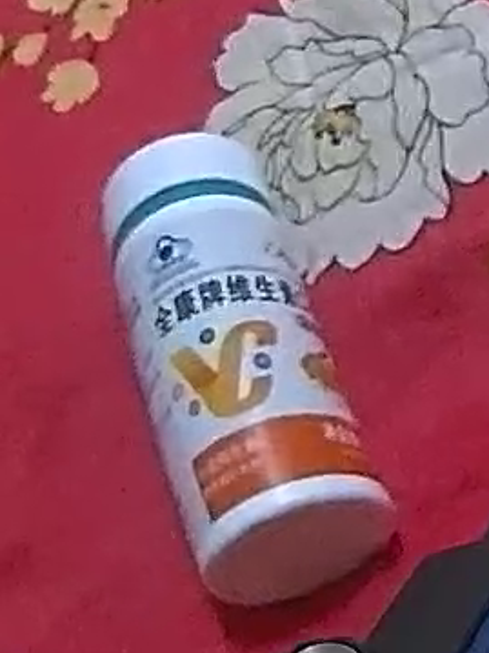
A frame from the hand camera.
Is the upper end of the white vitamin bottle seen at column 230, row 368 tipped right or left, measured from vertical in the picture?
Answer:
left
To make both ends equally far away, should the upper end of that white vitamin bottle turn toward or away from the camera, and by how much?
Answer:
turn it toward the camera by 33°
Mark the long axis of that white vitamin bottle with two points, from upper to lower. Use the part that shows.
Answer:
column 176, row 133 and column 307, row 597
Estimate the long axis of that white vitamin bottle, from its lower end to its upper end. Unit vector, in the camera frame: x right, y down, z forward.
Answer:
(-0.23, -0.81, 0.54)
